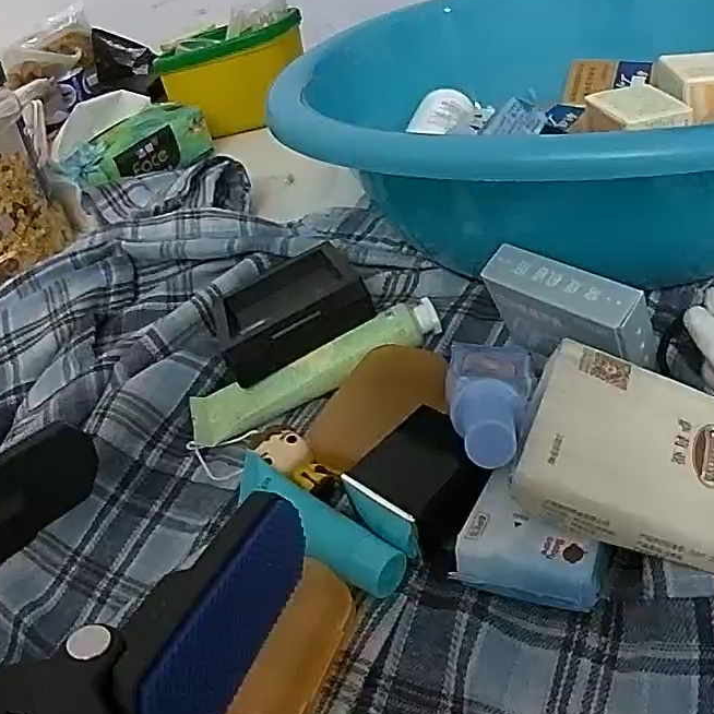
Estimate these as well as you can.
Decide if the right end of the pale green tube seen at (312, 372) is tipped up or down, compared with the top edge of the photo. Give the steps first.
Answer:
Ends: right (433, 305); left (194, 440)
Result: up
